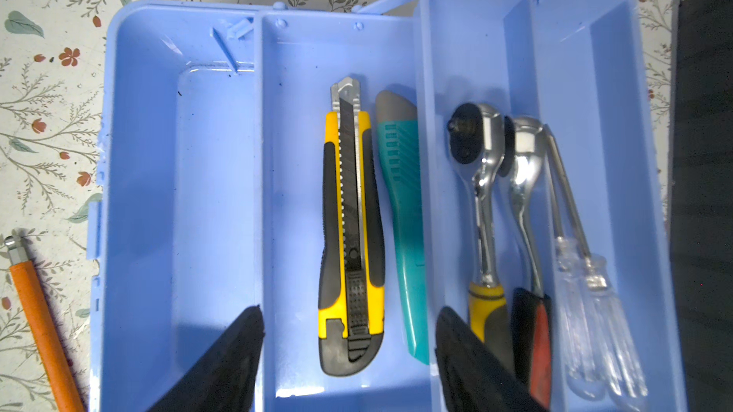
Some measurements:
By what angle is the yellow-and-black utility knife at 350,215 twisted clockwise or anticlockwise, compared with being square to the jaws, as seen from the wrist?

2° anticlockwise.

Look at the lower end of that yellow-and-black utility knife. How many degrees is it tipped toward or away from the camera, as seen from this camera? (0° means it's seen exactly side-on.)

0°.

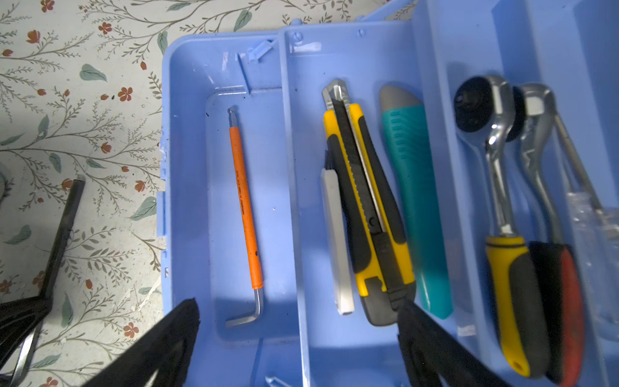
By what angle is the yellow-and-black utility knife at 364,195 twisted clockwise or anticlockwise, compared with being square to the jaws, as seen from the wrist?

16° anticlockwise.

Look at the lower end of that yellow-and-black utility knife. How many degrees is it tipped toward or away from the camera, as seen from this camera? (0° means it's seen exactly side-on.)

4° toward the camera.

